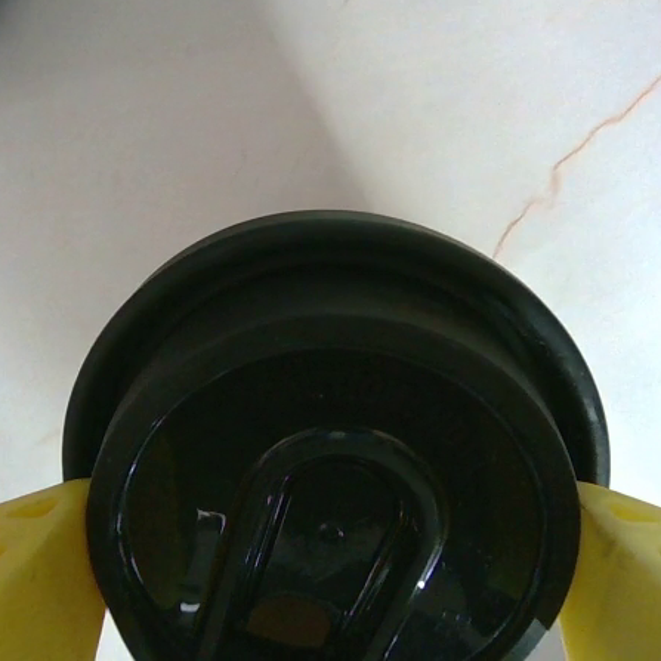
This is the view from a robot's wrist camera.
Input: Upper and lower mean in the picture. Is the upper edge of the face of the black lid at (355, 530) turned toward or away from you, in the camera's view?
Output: Toward me.
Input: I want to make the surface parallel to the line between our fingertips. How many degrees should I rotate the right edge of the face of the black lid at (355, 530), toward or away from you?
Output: 0 degrees.
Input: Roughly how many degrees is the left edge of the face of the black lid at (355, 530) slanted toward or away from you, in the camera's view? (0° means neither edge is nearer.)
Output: Toward me by 2 degrees.
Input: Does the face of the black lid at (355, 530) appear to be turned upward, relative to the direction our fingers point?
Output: Yes.
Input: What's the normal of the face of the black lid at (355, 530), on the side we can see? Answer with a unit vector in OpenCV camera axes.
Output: x=0.00, y=0.31, z=-0.95
